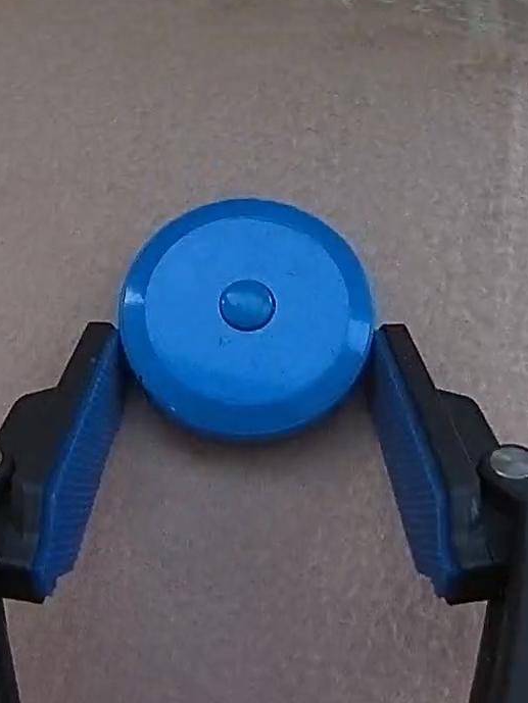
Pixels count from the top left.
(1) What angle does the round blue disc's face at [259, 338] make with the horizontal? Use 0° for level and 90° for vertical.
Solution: 2 deg
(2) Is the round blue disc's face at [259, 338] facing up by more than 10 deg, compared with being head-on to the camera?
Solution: yep
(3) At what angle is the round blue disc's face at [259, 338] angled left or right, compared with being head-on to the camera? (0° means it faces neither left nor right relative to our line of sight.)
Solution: 1 deg left
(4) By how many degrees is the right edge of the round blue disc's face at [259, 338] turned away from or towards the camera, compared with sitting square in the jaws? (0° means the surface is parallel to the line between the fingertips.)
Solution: 2 deg towards
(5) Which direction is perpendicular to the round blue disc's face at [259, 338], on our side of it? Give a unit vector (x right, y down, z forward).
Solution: x=0.00, y=-0.31, z=-0.95
